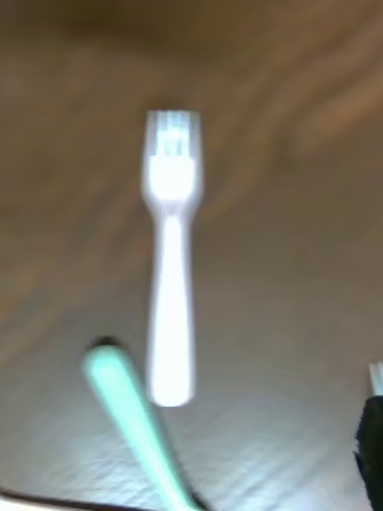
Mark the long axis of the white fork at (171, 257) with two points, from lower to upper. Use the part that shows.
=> (172, 405) and (170, 110)
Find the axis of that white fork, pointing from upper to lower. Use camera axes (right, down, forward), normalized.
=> (0.00, 1.00, 0.09)
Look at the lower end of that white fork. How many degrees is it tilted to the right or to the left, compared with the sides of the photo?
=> 1 degree right
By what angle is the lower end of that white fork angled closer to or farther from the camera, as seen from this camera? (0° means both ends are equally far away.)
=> 6 degrees farther
